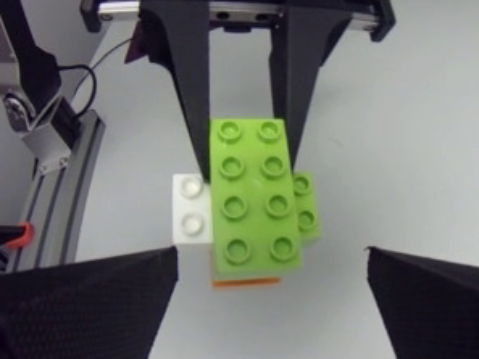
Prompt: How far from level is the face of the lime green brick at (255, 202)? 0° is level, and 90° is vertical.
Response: 29 deg

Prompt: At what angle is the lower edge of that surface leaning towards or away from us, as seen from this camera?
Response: Towards us by 21 deg

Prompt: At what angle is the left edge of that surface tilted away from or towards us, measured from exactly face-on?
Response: Towards us by 8 deg

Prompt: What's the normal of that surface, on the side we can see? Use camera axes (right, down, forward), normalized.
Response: [0.09, -0.41, -0.91]

